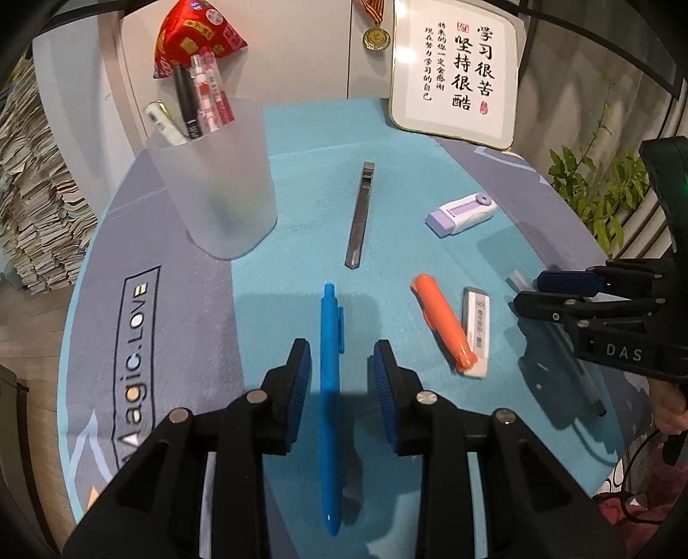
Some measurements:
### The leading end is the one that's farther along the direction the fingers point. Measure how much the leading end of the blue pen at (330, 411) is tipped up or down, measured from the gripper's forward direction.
40 degrees up.

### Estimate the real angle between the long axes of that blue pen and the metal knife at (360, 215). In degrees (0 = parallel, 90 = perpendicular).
10 degrees.

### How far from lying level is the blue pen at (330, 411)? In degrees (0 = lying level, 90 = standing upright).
1 degree.

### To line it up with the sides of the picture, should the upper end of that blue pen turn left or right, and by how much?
0 degrees.

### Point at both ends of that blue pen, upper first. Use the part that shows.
(331, 283) and (331, 536)

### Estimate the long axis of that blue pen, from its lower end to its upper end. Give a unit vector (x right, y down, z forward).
(-0.01, -0.82, 0.57)

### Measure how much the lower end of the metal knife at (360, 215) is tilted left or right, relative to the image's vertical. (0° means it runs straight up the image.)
10 degrees left.

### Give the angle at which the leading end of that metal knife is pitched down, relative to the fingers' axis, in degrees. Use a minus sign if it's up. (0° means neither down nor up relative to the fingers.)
-43

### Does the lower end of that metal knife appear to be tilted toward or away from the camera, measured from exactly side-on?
Toward.

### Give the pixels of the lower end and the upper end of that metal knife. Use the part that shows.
(350, 269) and (370, 162)

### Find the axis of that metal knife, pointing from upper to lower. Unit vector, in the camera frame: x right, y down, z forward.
(-0.16, 0.83, -0.53)

